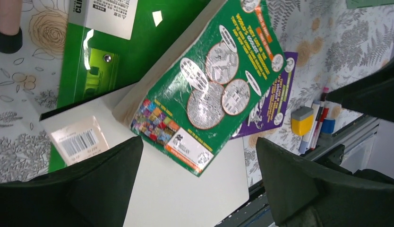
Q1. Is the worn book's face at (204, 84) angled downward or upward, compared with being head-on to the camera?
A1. downward

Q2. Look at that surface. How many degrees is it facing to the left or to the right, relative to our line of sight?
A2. 34° to the right

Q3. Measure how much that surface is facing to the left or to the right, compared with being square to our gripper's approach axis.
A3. 36° to the right

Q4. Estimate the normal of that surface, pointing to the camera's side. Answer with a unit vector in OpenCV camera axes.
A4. [0.52, 0.29, -0.80]

